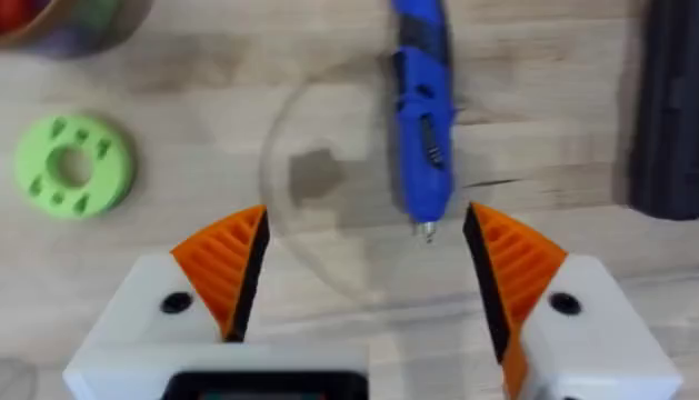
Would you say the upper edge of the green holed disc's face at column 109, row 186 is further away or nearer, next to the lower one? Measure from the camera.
Nearer

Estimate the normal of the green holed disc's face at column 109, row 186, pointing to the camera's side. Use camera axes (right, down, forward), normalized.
(0.07, 0.18, -0.98)

